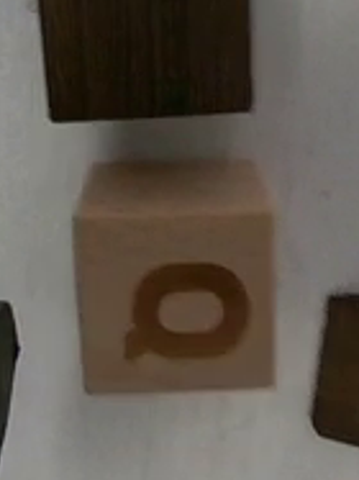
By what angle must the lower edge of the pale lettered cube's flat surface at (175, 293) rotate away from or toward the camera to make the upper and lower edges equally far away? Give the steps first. Normal (right, down, forward): (0.01, 0.32, -0.95)
Result: turn it toward the camera by 22 degrees
